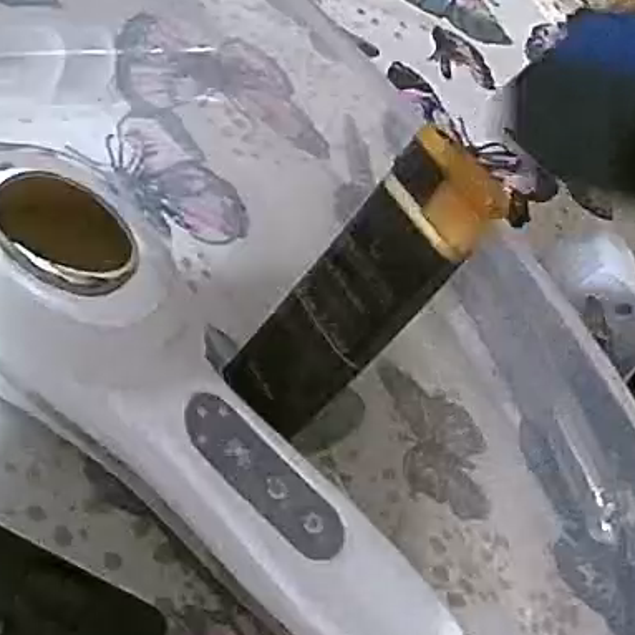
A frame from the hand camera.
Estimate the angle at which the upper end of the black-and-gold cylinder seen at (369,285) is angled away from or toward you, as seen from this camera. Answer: Toward me by 27 degrees.
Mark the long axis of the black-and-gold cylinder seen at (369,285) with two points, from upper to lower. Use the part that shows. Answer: (476,152) and (256,412)
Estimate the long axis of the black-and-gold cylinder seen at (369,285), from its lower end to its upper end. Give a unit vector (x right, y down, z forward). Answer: x=0.59, y=-0.64, z=-0.49
